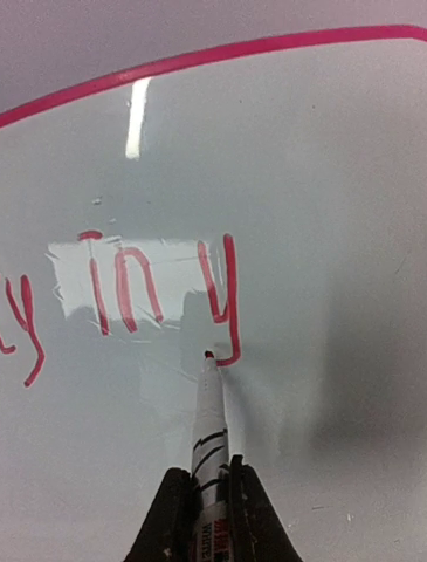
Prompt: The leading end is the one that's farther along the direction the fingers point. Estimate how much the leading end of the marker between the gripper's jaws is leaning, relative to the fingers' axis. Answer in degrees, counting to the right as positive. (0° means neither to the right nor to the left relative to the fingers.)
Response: 0

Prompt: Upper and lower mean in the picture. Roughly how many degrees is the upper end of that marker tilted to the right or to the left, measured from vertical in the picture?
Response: to the left by 1°

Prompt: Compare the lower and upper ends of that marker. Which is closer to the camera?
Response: the lower end

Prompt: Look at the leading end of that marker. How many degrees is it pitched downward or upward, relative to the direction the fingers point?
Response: downward by 12°

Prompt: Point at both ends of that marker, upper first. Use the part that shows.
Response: [209, 351] and [212, 561]

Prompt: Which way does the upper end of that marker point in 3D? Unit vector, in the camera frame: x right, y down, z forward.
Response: (-0.02, -0.24, 0.97)

